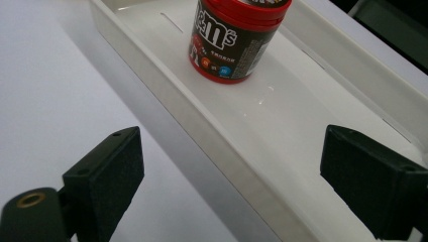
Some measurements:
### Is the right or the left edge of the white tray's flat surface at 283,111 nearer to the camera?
the left edge

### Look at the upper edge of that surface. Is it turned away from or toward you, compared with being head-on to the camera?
away from me

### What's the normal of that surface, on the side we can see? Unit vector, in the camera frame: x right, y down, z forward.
(0.26, -0.50, -0.83)

